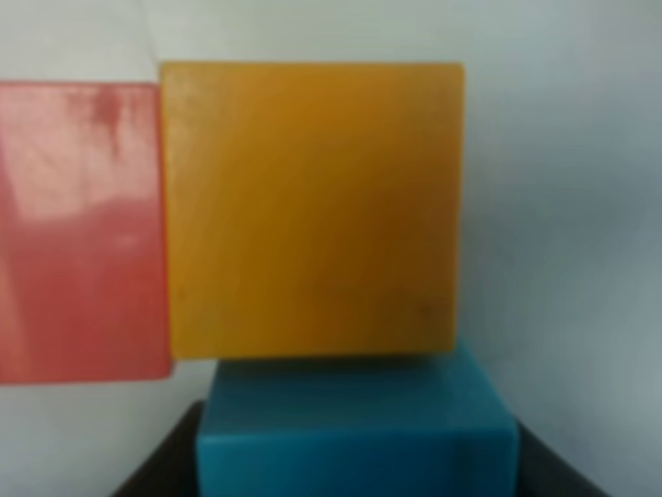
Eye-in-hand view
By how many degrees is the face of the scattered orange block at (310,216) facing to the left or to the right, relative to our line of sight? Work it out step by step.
Normal (right, down, forward): [0.13, 0.16, -0.98]
Result: 6 deg to the right
